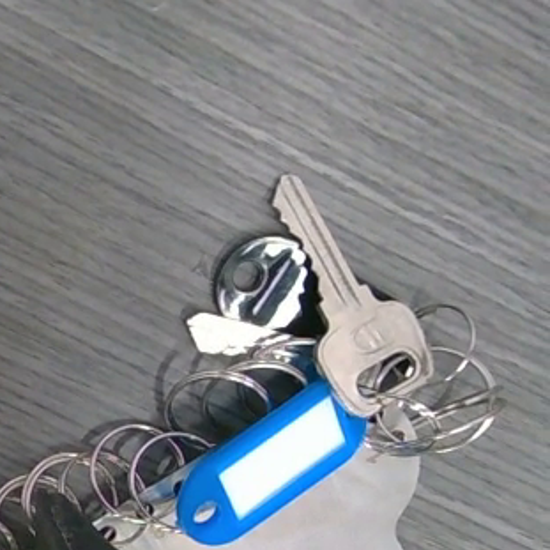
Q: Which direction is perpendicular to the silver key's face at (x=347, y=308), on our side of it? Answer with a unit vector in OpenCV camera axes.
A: x=0.41, y=-0.25, z=-0.87
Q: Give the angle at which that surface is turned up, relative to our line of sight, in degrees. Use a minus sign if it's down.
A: 14
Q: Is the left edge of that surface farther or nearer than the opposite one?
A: Nearer
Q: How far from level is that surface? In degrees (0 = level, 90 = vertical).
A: 19°
